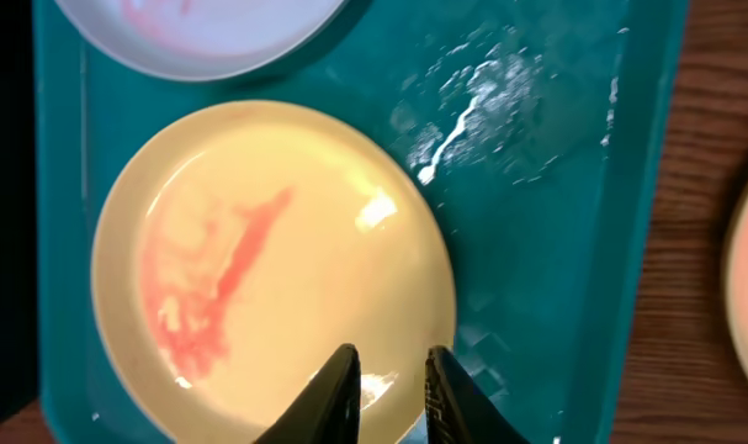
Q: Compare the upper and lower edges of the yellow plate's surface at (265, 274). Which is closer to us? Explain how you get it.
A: Normal (right, down, forward): [-0.23, 0.13, -0.96]
Result: upper
